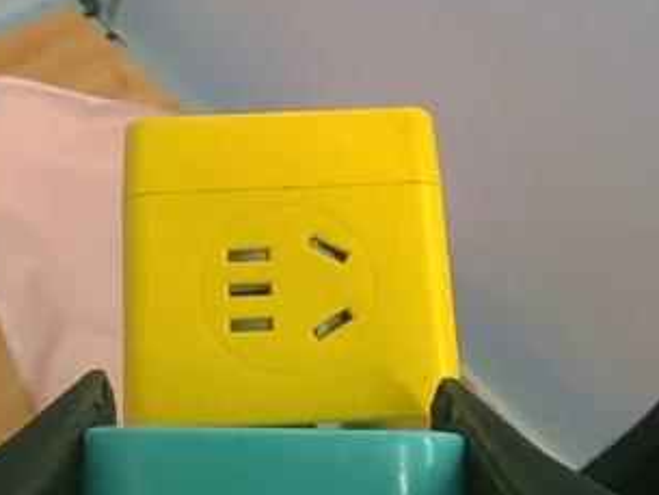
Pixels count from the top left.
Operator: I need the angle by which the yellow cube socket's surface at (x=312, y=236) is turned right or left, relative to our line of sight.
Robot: 2° right
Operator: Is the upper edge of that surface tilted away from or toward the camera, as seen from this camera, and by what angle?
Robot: 38° away from the camera
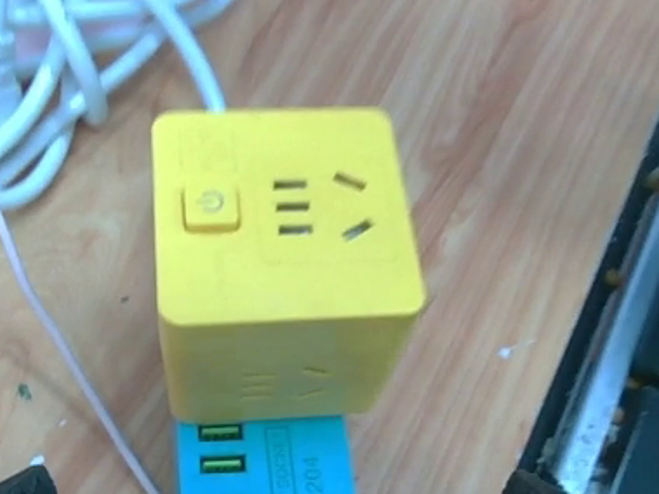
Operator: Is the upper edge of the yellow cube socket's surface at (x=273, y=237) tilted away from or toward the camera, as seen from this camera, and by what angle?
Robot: 34° away from the camera
